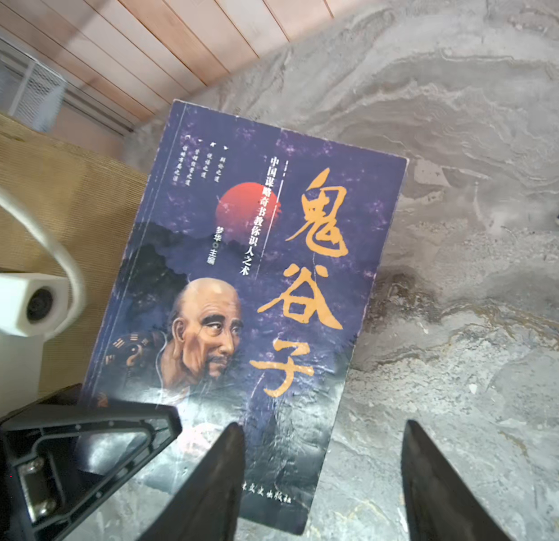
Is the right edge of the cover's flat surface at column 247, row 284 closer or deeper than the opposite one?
Closer
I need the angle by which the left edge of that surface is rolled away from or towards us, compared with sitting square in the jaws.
Away by 5 degrees
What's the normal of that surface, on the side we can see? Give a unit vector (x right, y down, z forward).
x=-0.24, y=-0.10, z=-0.97
